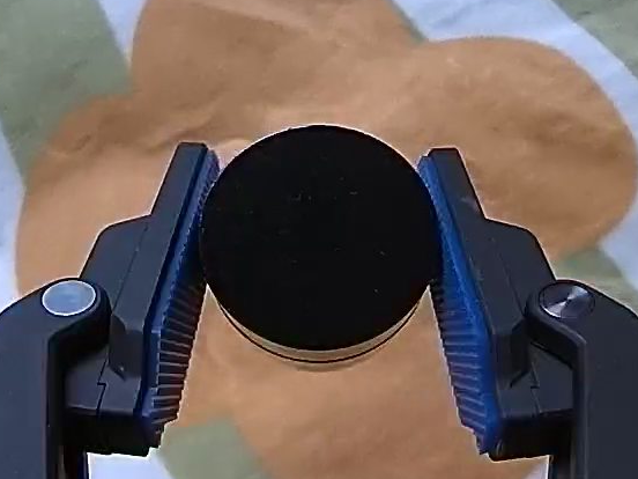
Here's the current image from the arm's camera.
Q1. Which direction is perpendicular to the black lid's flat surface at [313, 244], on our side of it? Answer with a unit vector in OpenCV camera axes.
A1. (0.01, -0.22, -0.98)

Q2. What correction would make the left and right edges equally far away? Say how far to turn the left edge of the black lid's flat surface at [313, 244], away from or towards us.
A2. 0°.

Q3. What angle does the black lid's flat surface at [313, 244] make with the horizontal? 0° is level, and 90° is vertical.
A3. 4°.

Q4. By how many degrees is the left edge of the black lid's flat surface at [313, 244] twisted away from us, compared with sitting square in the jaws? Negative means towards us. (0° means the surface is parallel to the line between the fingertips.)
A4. 0

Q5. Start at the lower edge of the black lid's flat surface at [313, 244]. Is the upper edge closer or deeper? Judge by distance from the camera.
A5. Deeper.

